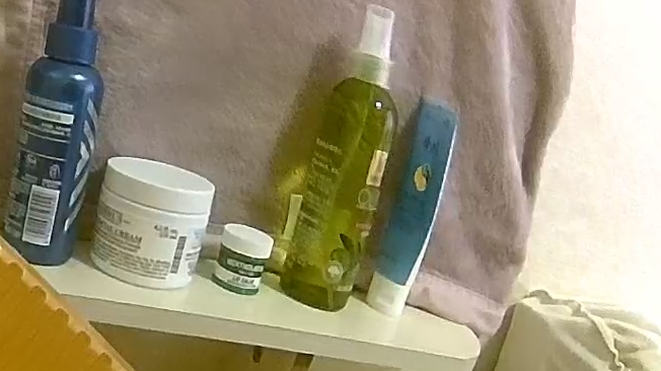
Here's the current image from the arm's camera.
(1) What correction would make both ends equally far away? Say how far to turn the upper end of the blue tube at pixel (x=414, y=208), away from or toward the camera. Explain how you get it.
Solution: Ends: upper (x=443, y=103); lower (x=378, y=311)
Axis, lower to upper (right, down, forward): (0.33, -0.94, -0.06)
Result: Turn it away from the camera by 3°.
